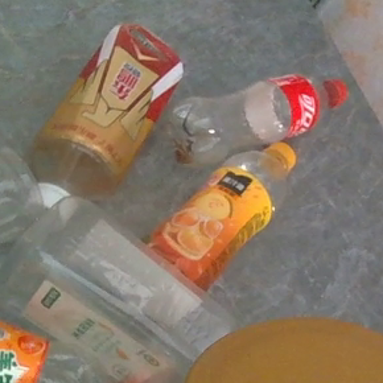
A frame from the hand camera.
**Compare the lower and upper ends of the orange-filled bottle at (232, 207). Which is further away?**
Upper.

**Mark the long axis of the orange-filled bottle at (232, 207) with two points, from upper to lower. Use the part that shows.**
(288, 145) and (175, 270)

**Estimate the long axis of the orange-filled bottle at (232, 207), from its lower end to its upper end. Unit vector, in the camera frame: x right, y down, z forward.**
(0.54, -0.53, 0.65)

